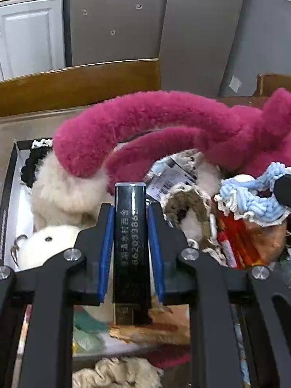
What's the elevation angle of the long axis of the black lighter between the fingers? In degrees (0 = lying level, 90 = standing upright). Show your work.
Ends: upper (129, 183); lower (134, 325)
Axis, lower to upper (right, down, forward): [-0.06, -0.94, 0.35]
Up: [0.13, -0.56, -0.82]
Result: 13 degrees

